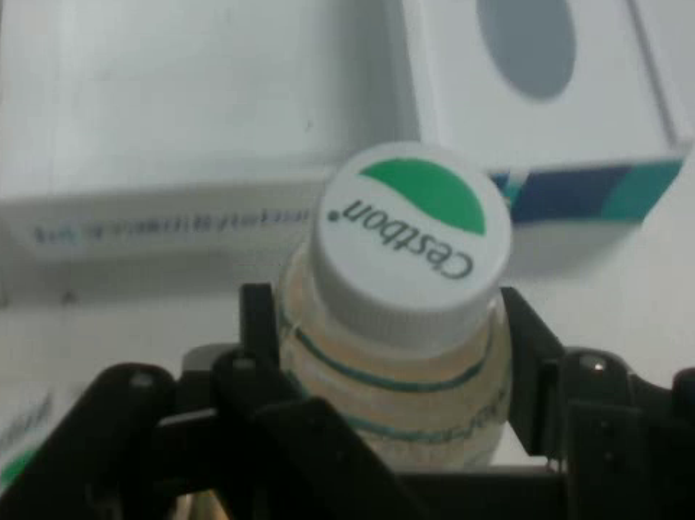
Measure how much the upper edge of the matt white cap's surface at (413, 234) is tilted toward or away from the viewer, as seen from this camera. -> 37 deg away
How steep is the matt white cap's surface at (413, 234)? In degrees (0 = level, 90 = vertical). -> 14 deg
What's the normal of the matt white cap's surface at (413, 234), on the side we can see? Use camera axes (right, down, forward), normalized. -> (0.01, -0.58, -0.82)
